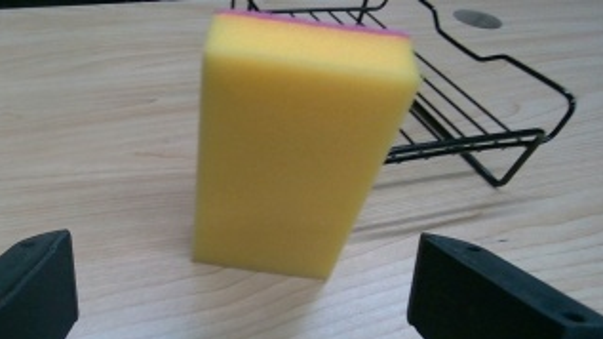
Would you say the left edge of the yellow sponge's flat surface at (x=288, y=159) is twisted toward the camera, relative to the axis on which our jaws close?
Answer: No
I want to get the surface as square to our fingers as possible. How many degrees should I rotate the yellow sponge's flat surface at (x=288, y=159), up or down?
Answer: Turn it 30° up
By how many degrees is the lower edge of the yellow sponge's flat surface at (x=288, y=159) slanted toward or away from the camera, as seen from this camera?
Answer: 38° away
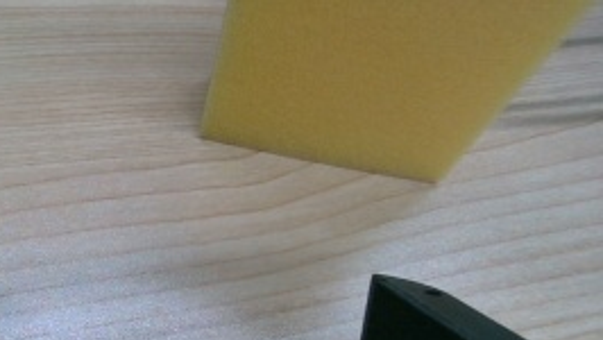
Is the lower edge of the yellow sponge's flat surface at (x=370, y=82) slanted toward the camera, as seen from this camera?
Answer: No
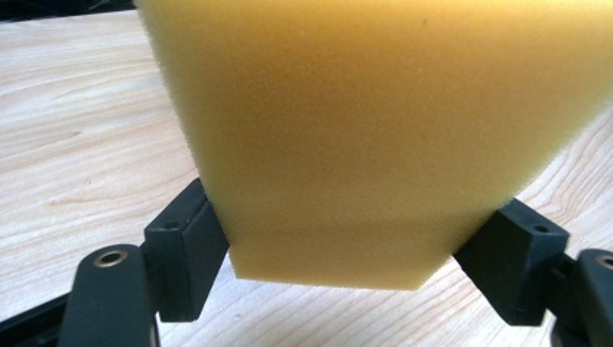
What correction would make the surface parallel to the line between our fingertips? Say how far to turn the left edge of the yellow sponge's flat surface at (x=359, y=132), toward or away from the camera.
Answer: Turn it 3° toward the camera
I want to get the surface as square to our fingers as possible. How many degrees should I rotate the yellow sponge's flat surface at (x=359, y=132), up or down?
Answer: Turn it 35° up
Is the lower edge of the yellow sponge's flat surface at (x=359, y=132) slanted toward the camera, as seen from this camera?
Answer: No
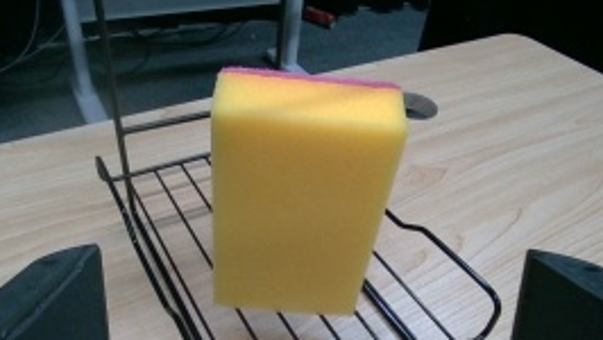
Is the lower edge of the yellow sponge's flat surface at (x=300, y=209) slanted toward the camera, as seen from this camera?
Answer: No
